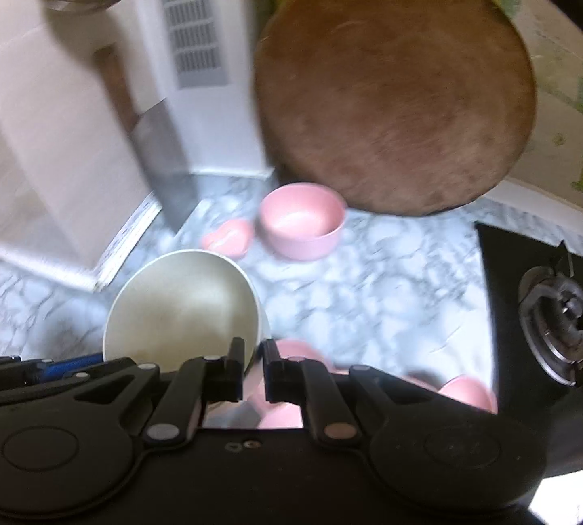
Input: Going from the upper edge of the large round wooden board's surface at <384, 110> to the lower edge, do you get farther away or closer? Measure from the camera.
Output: Farther away.
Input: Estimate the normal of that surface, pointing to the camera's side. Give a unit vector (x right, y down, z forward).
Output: (-0.14, 0.80, -0.59)
